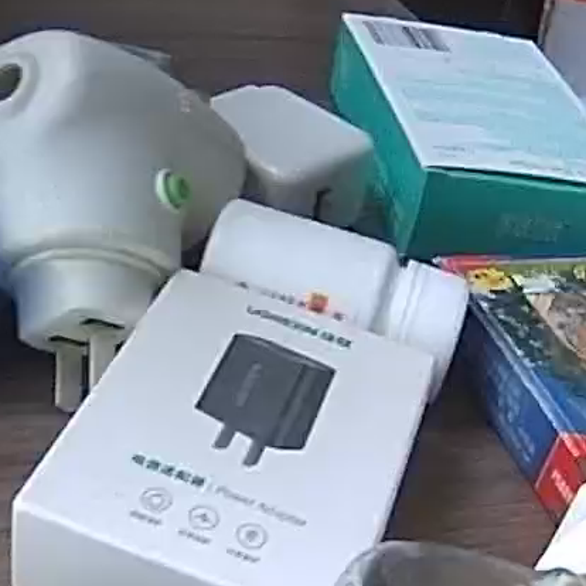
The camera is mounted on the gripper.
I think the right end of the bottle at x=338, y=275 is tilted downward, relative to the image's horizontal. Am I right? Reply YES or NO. YES
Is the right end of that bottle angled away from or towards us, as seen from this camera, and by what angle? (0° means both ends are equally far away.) 7 degrees towards
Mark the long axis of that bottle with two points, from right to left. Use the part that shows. x=463, y=327 and x=212, y=226
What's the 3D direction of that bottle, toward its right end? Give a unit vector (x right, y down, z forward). (0.92, 0.36, -0.16)
